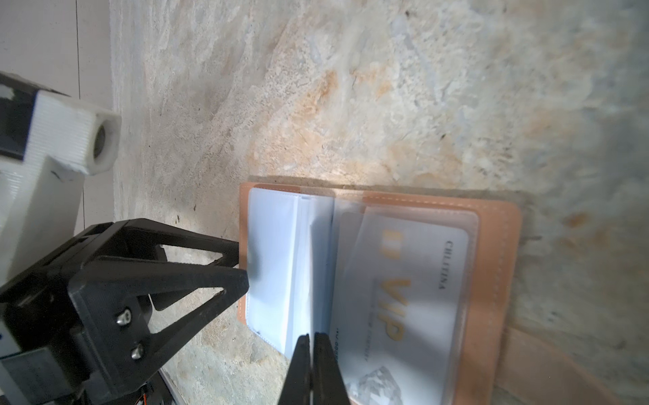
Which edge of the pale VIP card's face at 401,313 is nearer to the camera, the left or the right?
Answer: Right.
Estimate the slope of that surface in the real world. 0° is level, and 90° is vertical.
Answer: 2 degrees.
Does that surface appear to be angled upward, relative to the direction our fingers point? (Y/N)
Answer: Y
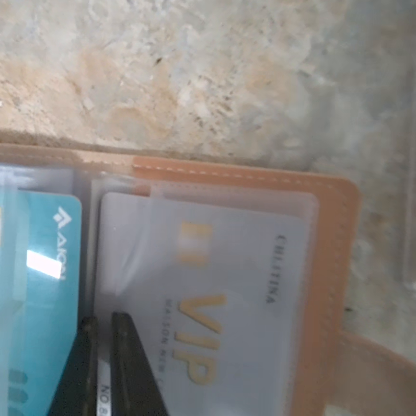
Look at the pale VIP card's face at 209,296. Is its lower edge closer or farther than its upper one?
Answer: Farther.
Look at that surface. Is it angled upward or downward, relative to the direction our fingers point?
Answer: Up.
